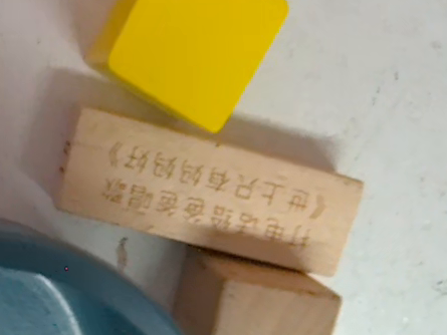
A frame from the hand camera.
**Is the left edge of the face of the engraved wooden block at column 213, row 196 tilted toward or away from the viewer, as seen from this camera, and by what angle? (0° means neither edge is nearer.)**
toward the viewer by 19°

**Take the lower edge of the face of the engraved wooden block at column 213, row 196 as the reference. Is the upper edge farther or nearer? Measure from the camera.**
nearer

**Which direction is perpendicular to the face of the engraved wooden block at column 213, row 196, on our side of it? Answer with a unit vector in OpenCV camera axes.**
(0.34, 0.19, -0.92)

